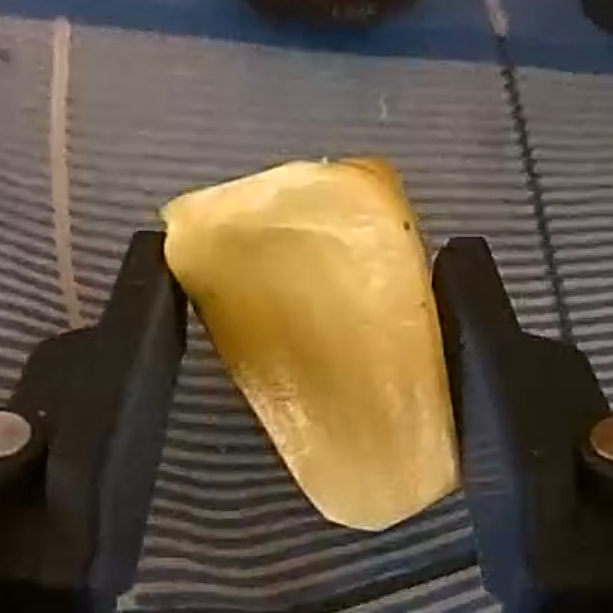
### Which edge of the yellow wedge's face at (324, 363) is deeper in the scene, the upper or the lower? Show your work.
Normal (right, down, forward): [-0.22, 0.37, -0.90]
Result: The lower edge

